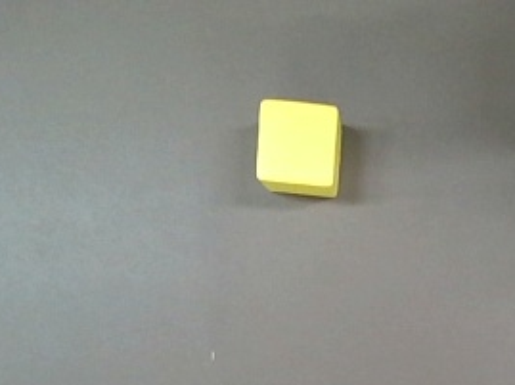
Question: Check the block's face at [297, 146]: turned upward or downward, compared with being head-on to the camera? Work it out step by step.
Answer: Normal (right, down, forward): [-0.11, -0.08, -0.99]
Result: up

